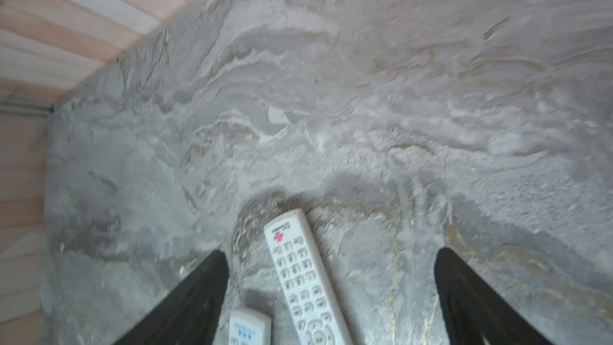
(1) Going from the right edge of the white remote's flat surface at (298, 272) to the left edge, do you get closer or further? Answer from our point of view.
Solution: Further.
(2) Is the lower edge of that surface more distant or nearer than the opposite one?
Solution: More distant.
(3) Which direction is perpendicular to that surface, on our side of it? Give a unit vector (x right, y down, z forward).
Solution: x=-0.46, y=0.12, z=-0.88
